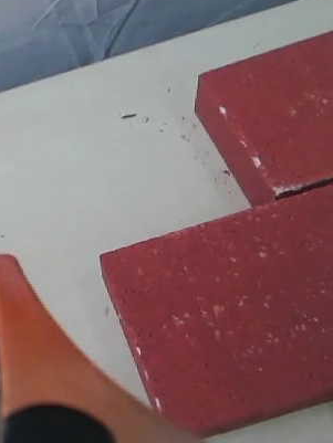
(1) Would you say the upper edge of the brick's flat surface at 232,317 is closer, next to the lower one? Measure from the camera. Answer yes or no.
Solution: No
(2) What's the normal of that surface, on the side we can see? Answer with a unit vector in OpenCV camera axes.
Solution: [0.07, -0.43, -0.90]
